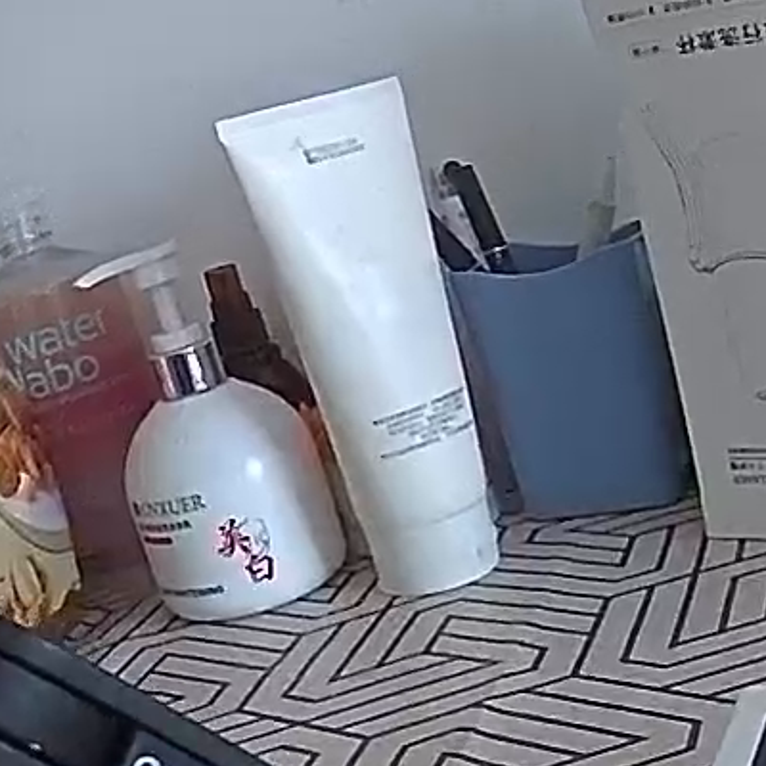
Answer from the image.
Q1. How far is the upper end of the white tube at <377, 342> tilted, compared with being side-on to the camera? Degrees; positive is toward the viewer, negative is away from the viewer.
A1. 5

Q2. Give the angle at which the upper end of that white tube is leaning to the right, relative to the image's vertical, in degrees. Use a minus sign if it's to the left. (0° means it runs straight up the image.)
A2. -14

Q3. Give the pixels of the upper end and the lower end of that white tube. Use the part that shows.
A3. <312, 97> and <439, 591>

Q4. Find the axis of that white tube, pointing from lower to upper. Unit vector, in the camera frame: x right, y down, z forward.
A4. x=-0.23, y=-0.97, z=-0.11

